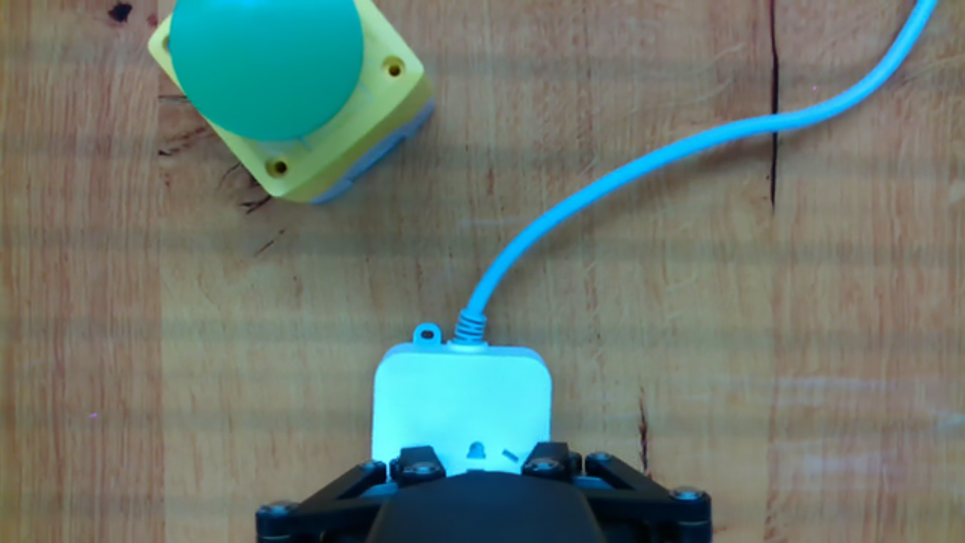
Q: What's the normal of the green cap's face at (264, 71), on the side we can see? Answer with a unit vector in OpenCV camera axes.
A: (0.02, 0.10, -0.99)
